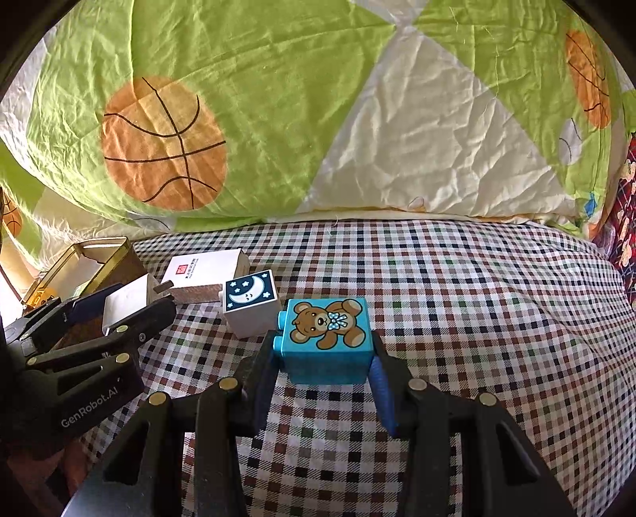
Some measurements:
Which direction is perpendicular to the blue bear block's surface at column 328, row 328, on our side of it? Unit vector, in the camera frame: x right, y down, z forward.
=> x=-0.05, y=-0.82, z=-0.57
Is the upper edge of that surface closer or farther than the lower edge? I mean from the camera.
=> Farther.
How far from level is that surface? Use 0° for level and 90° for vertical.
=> 6 degrees.
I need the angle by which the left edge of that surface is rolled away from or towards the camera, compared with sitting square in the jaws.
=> 2 degrees away.
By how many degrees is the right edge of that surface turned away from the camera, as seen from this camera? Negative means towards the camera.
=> -1
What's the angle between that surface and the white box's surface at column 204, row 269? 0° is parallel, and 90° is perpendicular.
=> 10 degrees.
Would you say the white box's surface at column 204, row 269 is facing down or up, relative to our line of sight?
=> Up.
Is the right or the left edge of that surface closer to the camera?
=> Right.
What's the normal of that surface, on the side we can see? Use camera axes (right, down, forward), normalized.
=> x=-0.09, y=-0.70, z=-0.70
